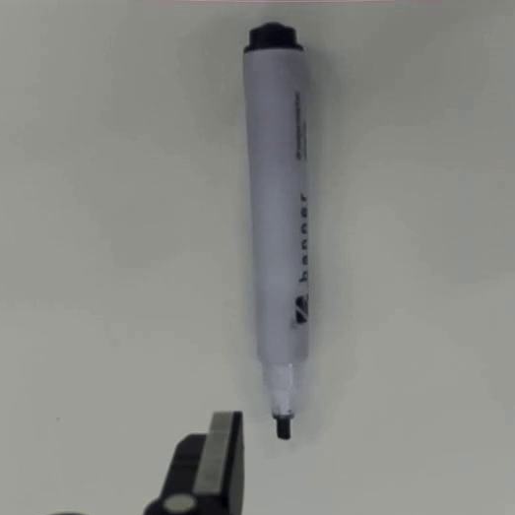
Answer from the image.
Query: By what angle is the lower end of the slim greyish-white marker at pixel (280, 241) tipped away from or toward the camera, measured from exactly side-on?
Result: 6 degrees away.
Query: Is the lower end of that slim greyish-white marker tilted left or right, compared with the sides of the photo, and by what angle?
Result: 1 degree right.
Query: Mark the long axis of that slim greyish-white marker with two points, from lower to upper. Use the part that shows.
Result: (285, 438) and (274, 23)
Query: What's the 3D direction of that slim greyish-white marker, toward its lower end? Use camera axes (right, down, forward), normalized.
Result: (0.03, 0.99, 0.12)
